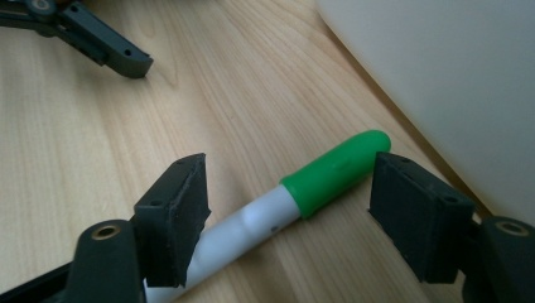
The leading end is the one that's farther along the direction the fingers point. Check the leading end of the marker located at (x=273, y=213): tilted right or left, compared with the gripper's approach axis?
right

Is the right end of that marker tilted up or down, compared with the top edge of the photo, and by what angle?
34 degrees up

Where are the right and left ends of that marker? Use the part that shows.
(x=387, y=136) and (x=146, y=297)

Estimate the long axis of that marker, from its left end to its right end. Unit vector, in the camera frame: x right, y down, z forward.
x=0.84, y=-0.52, z=0.16

